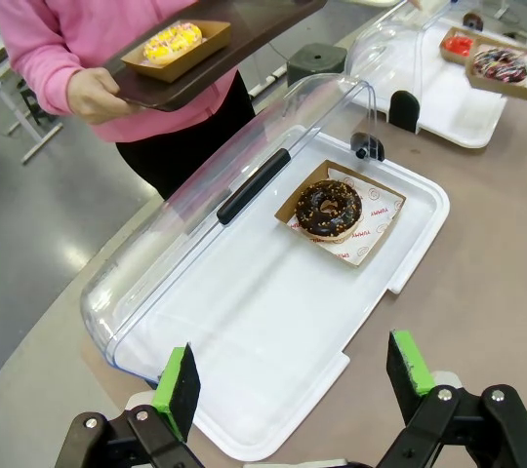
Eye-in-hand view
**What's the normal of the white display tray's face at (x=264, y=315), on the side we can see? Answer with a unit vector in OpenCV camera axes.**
x=-0.24, y=-0.51, z=-0.83

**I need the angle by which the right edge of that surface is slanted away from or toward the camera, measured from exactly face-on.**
14 deg toward

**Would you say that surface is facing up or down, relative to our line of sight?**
up

